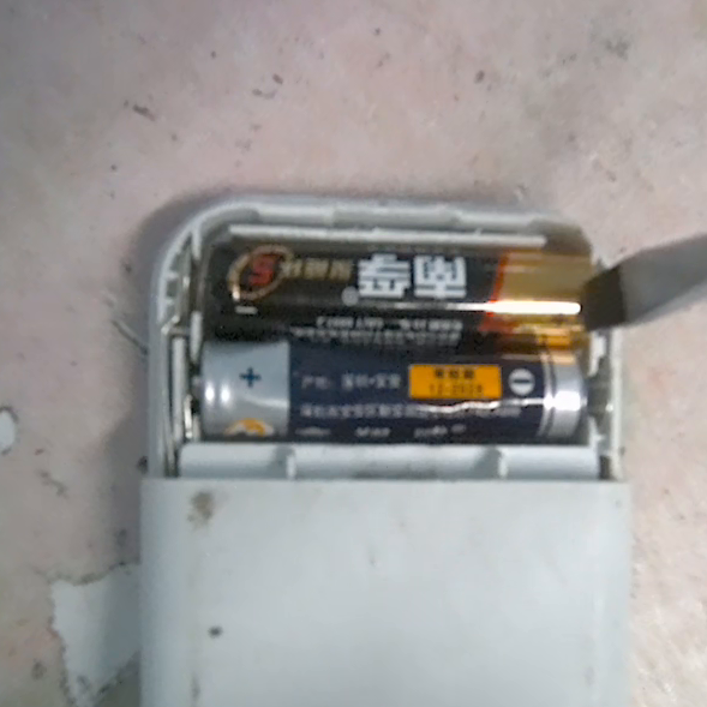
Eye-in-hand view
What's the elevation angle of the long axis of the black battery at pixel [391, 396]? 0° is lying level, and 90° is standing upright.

1°

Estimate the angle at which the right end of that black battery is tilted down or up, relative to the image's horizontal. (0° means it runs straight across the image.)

Down by 2°

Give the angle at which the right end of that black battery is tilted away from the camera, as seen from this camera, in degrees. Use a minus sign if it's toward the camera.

7

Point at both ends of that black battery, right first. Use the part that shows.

[586, 403] and [197, 389]

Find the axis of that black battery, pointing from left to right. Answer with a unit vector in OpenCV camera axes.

x=1.00, y=0.04, z=0.06

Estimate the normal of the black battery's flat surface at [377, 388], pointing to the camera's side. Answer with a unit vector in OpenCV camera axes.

x=0.07, y=-0.15, z=-0.99

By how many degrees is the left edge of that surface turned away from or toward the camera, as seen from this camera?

Toward by 5°

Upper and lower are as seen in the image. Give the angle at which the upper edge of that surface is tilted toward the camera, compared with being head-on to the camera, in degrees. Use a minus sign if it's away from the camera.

-6

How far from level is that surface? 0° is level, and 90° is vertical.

2°

